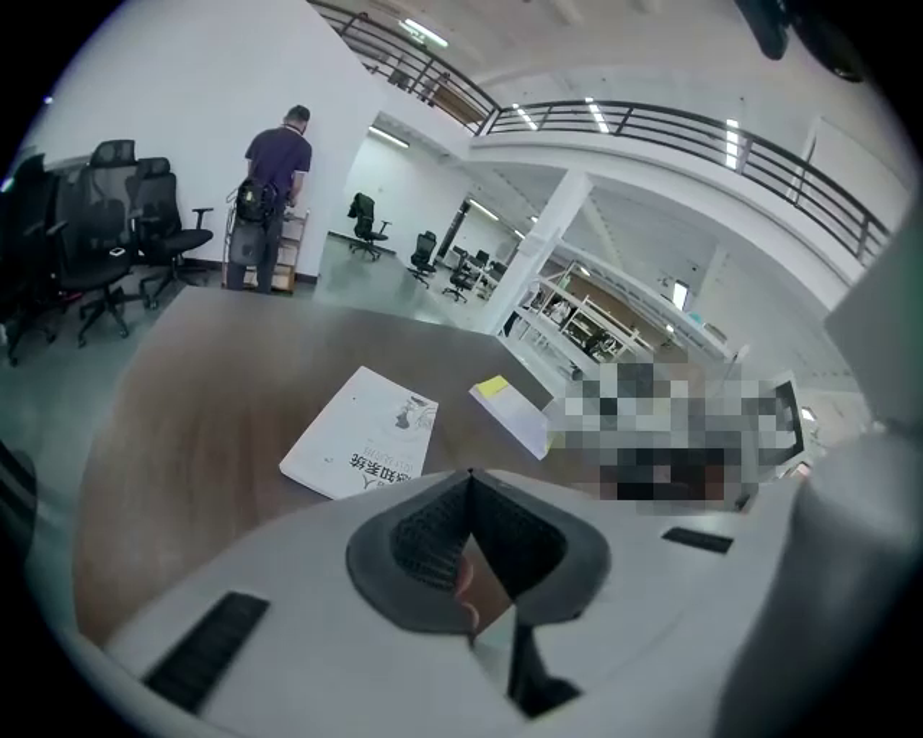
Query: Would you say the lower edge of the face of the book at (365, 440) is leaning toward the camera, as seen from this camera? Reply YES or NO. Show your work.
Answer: Normal (right, down, forward): [0.46, -0.75, -0.49]
Result: YES
